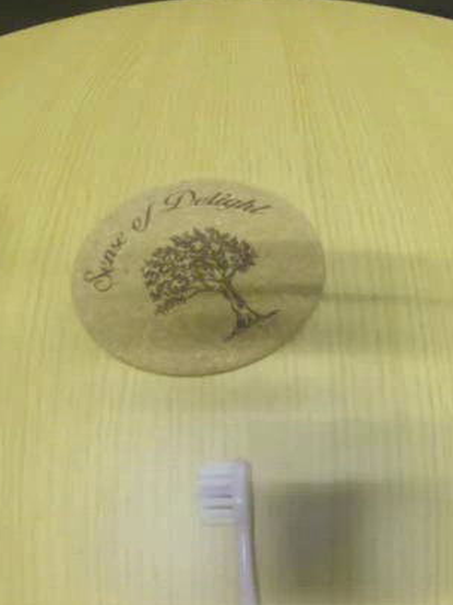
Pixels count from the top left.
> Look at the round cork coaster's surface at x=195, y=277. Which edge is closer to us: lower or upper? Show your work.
Normal (right, down, forward): x=-0.01, y=-0.47, z=-0.88
Result: Lower
